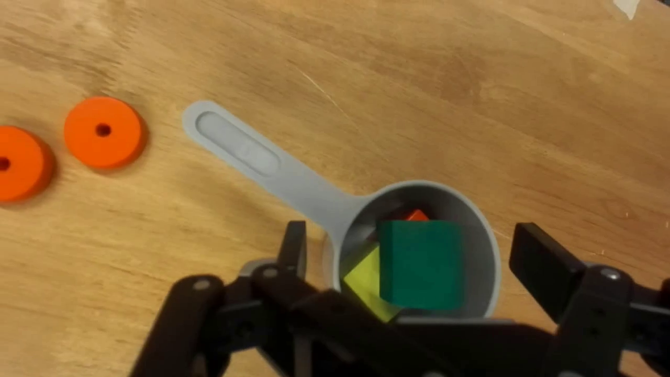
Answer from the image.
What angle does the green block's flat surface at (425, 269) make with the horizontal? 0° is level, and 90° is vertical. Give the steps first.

Normal (right, down, forward): (0.00, -0.11, -0.99)
Up: (0.24, -0.06, -0.97)
Result: 14 degrees

